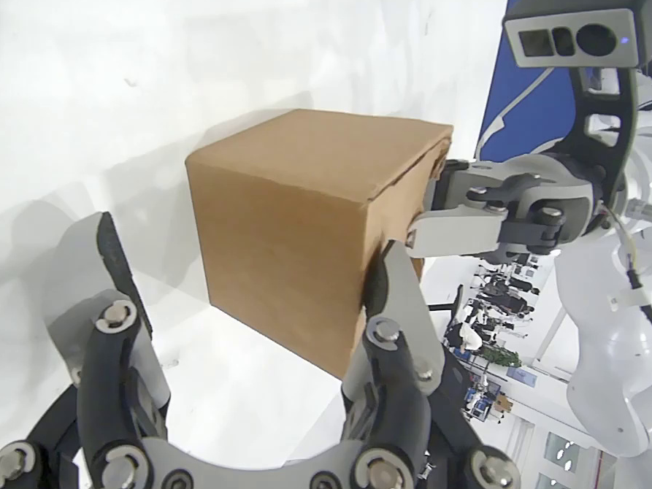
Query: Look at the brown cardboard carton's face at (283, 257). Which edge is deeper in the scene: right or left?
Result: left
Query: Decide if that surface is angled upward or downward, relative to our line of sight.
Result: down
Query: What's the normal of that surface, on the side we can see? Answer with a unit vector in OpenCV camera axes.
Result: [-0.49, 0.43, -0.76]
